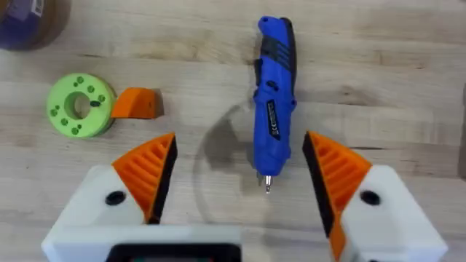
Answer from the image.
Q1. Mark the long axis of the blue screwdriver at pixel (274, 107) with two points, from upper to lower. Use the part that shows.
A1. (280, 16) and (268, 193)

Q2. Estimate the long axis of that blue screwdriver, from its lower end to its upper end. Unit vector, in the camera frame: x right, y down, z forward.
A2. [0.07, -1.00, 0.01]

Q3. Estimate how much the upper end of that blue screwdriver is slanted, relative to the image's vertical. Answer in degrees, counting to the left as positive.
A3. -4

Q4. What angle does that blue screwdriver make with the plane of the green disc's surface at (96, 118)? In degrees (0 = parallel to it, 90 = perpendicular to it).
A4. 3°

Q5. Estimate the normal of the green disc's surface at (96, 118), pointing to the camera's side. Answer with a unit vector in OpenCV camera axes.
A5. [-0.05, 0.03, -1.00]

